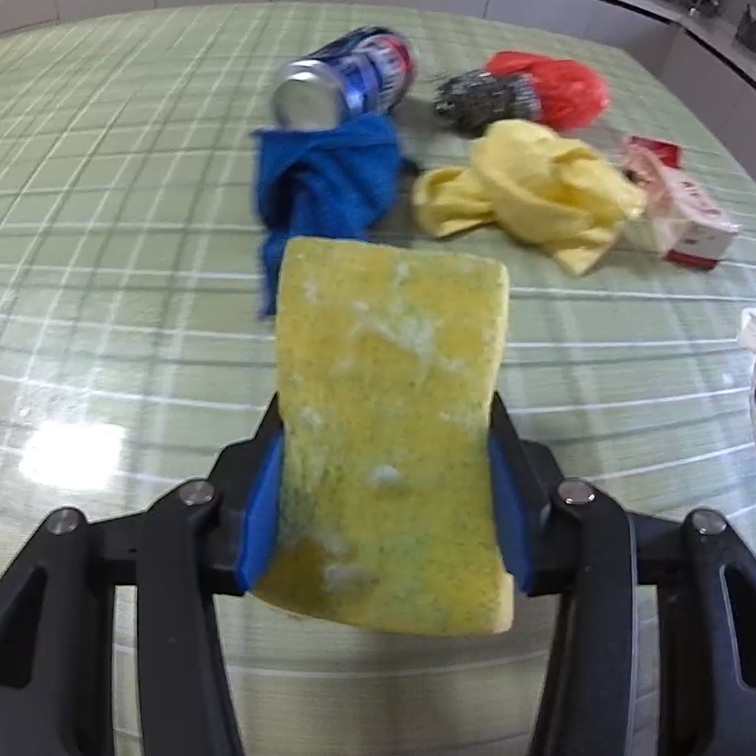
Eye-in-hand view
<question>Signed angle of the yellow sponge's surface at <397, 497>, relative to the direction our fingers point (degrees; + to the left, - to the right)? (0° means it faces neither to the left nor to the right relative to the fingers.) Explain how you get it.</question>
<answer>Normal (right, down, forward): x=-0.03, y=-0.16, z=-0.99
Fingers: x=0.00, y=-0.45, z=0.89
Result: 2</answer>
